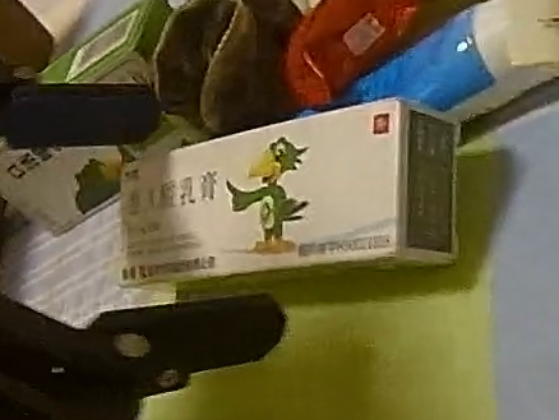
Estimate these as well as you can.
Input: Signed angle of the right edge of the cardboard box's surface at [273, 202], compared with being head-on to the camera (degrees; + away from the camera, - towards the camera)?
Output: -47
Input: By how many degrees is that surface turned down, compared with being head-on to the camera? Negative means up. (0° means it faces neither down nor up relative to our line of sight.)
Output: -10
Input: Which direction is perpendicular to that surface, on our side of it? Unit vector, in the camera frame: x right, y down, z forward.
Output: (-0.72, -0.11, -0.68)
